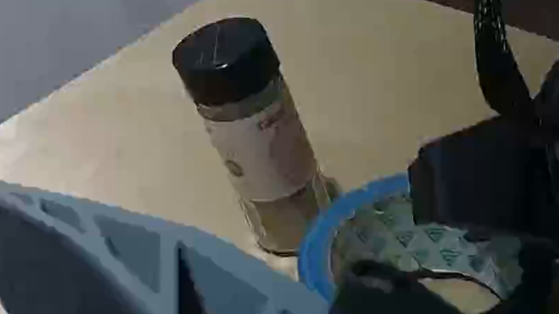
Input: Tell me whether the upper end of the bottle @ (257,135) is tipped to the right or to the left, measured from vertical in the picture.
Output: Left
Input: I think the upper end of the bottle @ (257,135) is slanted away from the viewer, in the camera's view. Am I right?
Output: No
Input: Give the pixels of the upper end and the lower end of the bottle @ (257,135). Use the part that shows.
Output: (209,23) and (300,253)
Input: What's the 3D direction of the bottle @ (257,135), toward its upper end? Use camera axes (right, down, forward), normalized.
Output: [-0.27, -0.76, -0.60]
